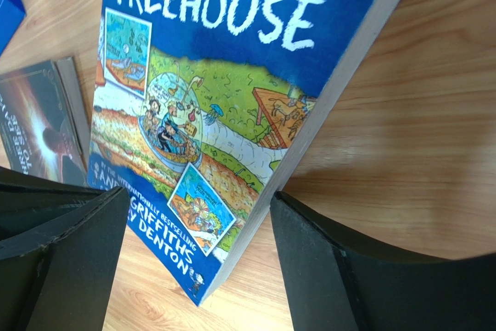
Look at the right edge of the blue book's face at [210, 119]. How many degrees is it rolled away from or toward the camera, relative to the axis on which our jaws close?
toward the camera by 41 degrees

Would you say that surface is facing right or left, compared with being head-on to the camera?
left

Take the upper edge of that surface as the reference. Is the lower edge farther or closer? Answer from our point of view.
farther

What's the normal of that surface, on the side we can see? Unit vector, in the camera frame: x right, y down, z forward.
(-0.54, 0.28, -0.80)

